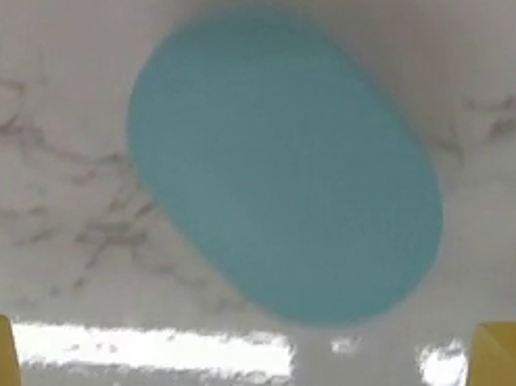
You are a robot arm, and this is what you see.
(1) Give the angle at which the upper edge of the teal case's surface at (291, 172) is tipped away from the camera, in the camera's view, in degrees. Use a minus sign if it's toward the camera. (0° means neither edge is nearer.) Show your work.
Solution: Normal (right, down, forward): [-0.06, 0.31, -0.95]
Result: -17
